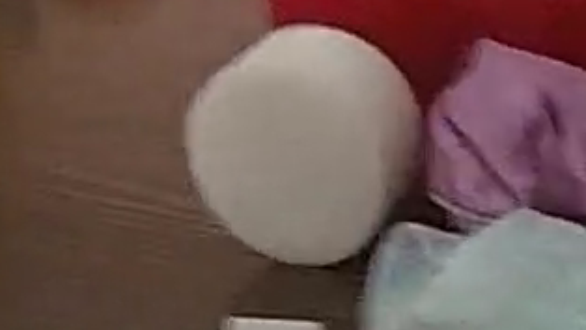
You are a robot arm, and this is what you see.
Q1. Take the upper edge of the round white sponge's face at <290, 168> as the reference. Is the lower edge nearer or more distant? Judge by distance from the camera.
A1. More distant

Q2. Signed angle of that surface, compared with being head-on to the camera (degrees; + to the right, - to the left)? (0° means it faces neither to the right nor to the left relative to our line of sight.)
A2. -33

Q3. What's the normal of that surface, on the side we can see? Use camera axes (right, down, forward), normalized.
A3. (-0.51, 0.34, -0.79)

